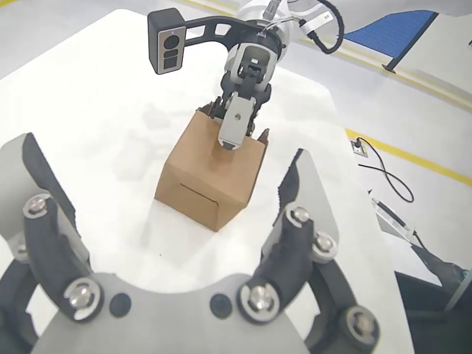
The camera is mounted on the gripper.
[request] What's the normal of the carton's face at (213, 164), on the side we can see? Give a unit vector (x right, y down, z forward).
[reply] [0.36, -0.49, -0.80]
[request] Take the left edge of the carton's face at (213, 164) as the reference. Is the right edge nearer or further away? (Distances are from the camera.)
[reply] further away
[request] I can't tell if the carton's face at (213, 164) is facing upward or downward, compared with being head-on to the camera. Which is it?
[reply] up
